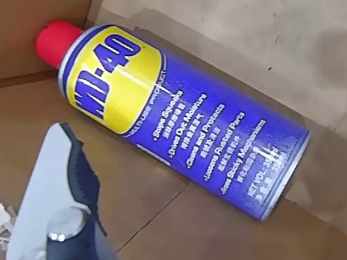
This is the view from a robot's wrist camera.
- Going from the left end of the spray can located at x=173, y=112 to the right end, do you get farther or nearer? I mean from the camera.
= nearer
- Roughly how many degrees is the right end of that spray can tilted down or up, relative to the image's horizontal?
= 31 deg down
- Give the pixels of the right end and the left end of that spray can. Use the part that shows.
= x=289, y=180 and x=40, y=32
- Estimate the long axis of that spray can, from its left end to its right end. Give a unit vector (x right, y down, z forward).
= x=0.80, y=0.51, z=-0.31
